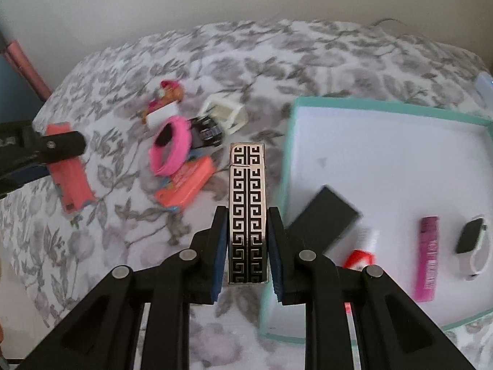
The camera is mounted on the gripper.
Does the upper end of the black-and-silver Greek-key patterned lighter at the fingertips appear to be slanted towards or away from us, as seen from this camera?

Away

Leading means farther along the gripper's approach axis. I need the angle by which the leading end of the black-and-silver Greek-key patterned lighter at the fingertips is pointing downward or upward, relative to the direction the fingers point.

50 deg up

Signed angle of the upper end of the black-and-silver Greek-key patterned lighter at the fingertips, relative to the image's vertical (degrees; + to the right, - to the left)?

1

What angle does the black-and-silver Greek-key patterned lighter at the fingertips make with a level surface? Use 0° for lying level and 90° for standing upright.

8 deg

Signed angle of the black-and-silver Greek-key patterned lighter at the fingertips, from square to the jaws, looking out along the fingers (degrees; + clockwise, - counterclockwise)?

2

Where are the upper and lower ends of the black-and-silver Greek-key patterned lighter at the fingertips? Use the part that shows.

248,142 and 245,284

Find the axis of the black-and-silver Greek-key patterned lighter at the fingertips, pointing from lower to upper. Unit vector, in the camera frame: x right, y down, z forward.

(0.02, -0.96, 0.29)

